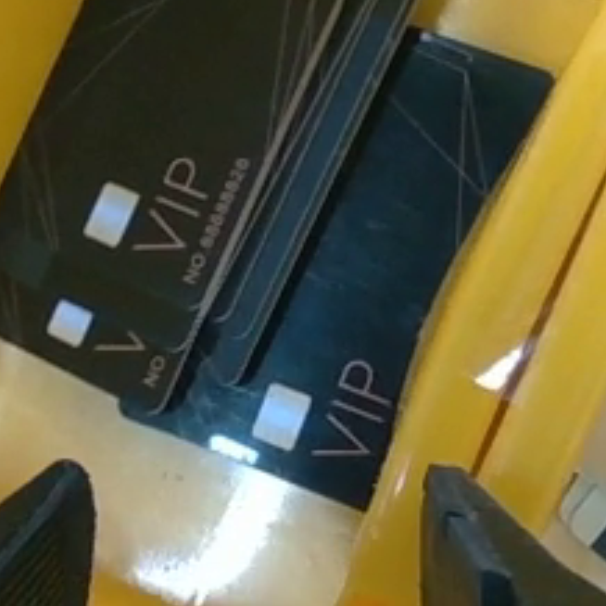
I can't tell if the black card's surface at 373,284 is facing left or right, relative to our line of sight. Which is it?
Left.
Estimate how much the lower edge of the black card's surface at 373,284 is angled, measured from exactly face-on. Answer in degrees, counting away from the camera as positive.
-8
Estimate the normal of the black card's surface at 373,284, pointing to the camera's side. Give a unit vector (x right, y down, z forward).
x=-0.22, y=-0.12, z=-0.97
